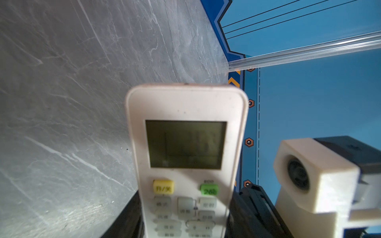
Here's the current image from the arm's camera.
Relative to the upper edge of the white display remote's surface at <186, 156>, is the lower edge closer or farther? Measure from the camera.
Farther
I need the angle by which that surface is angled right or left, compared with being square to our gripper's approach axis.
Left by 2°
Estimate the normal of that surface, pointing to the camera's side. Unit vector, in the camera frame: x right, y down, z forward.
(0.01, 0.36, -0.93)
